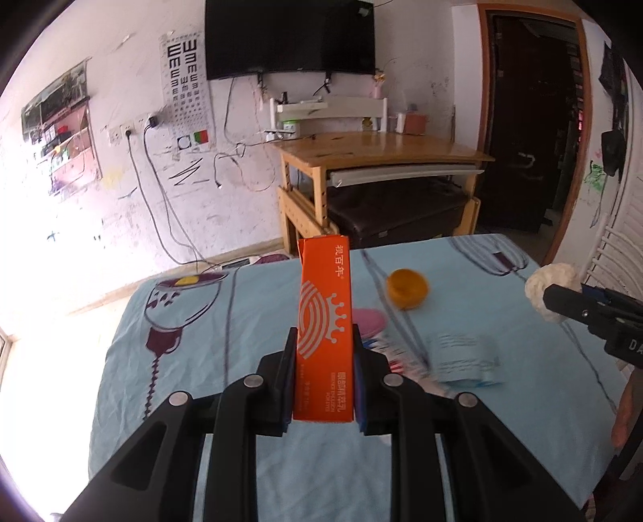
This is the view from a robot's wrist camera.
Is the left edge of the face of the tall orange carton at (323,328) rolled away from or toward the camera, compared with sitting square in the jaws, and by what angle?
Away by 5 deg.

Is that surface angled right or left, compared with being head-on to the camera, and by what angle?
Left by 4 deg.

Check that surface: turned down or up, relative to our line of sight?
Up.

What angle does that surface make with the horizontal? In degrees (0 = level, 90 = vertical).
17 deg.

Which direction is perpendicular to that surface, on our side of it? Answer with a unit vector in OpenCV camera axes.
x=-0.07, y=-0.59, z=-0.80

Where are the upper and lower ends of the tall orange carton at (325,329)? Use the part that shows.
(324,234) and (325,423)

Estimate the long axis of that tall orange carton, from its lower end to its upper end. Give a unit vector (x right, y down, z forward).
x=0.00, y=-0.80, z=0.59

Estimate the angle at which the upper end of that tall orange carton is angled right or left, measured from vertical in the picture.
0 deg.

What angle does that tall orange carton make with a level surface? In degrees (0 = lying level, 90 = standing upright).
16 deg.

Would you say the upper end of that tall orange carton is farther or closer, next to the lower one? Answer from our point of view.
Farther.

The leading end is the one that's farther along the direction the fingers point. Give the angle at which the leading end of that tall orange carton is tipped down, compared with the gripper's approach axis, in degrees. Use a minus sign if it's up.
-41

